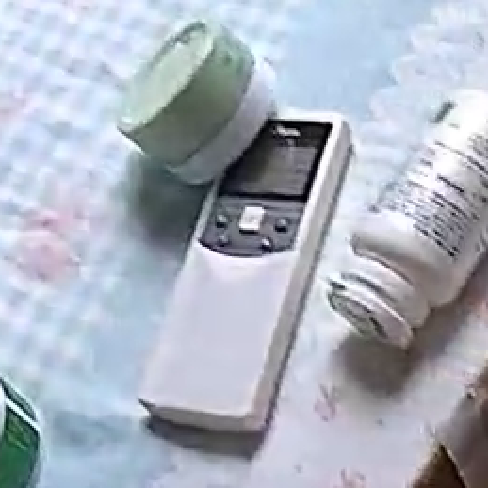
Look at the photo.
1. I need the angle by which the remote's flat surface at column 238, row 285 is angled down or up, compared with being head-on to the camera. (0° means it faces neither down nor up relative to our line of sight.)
31 degrees up
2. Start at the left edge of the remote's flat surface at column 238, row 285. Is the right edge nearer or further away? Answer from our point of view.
nearer
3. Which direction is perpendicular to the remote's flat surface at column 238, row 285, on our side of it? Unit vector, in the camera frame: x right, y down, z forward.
[-0.36, -0.51, -0.78]
